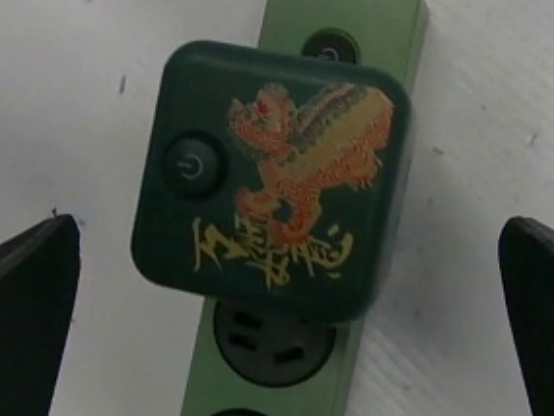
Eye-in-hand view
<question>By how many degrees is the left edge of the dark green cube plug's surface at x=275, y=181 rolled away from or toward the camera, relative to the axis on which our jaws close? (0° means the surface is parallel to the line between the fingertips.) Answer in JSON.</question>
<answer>{"direction": "away", "degrees": 11}</answer>
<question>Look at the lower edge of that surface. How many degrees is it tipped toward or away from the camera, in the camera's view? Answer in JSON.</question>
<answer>{"direction": "away", "degrees": 1}</answer>
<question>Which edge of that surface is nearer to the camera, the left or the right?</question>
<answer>Right.</answer>
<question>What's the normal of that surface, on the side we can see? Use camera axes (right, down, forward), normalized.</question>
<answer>[-0.22, 0.05, -0.97]</answer>
